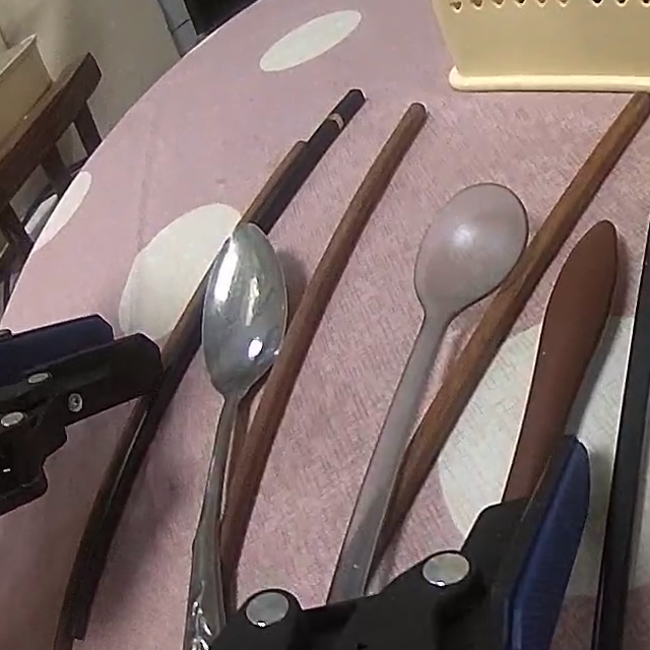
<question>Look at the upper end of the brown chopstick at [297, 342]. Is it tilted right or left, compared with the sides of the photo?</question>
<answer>Right.</answer>
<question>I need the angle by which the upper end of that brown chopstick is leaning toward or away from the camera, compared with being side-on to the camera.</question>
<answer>Away by 30 degrees.</answer>
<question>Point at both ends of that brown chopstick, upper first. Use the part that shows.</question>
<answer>[421, 104] and [216, 596]</answer>
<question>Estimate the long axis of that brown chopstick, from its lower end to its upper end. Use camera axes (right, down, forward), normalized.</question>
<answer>x=0.37, y=-0.81, z=0.46</answer>
